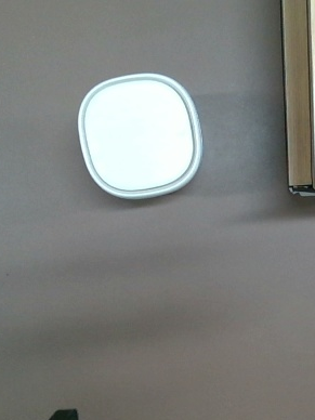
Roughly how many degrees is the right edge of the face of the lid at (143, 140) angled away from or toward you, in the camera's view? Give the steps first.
Normal (right, down, forward): (-0.09, 0.02, -1.00)
Result: Toward by 7°
